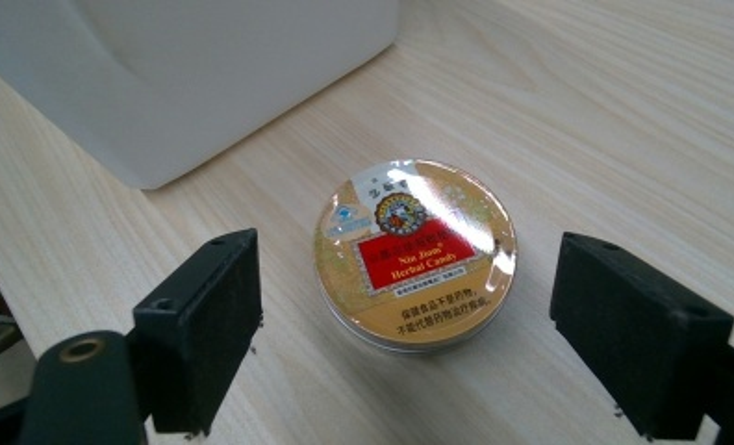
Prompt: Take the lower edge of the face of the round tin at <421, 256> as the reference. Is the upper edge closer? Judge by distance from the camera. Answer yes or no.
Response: no

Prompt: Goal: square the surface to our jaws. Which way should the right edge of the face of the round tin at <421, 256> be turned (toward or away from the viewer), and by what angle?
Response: turn it away from the viewer by 4 degrees

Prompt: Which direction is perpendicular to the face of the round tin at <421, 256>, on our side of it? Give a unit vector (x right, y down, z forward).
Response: (-0.07, -0.47, -0.88)

